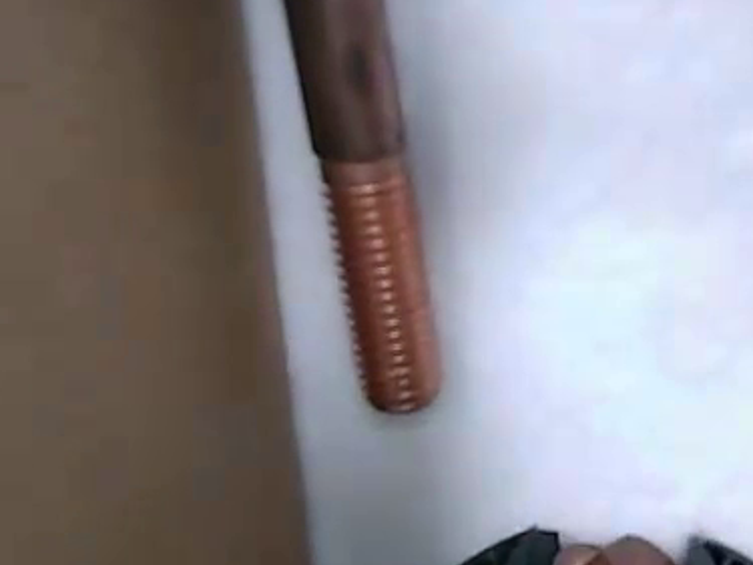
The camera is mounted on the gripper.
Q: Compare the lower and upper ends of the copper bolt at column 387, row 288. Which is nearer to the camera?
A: the upper end
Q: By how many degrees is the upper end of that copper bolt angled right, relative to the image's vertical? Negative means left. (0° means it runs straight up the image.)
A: -10
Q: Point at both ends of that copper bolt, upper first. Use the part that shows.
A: column 365, row 157 and column 409, row 411
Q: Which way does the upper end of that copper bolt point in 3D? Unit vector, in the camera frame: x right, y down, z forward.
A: [-0.14, -0.96, -0.26]
